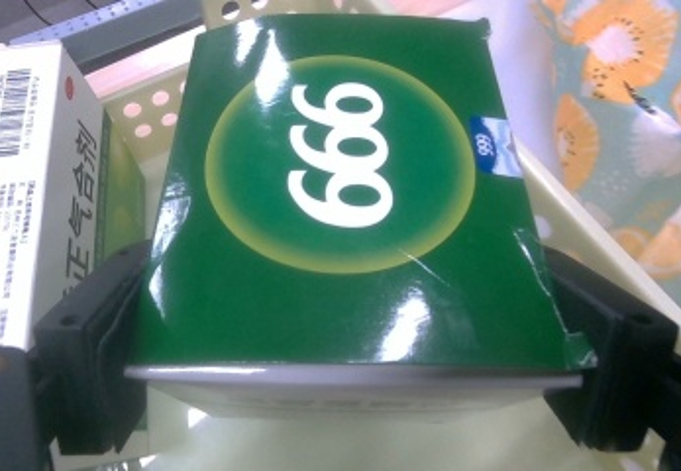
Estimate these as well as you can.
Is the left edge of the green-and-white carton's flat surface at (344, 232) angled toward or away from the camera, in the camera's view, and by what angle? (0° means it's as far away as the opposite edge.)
toward by 6 degrees
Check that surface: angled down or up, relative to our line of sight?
up
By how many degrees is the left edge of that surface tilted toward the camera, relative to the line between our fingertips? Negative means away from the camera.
-1
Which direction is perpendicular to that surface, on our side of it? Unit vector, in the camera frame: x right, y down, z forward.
x=0.08, y=-0.44, z=-0.89
